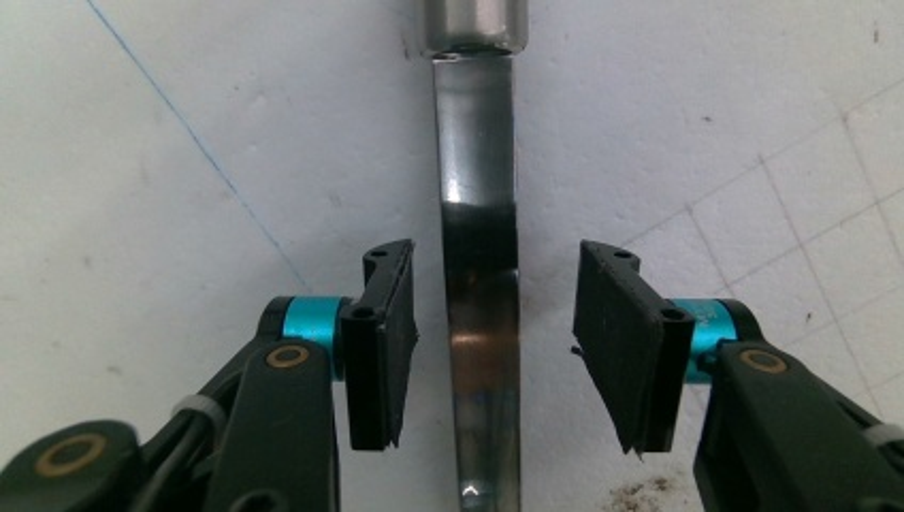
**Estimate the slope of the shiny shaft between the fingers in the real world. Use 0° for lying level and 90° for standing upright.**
0°

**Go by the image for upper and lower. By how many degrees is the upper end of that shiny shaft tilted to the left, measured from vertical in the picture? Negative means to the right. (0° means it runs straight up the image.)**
2

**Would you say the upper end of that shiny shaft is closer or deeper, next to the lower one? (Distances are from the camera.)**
Closer

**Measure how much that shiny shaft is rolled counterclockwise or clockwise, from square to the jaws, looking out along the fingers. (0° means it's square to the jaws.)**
3° counterclockwise

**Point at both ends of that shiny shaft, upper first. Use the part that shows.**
column 474, row 55 and column 492, row 511

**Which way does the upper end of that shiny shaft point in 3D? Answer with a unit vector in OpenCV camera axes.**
x=-0.06, y=-0.96, z=-0.26

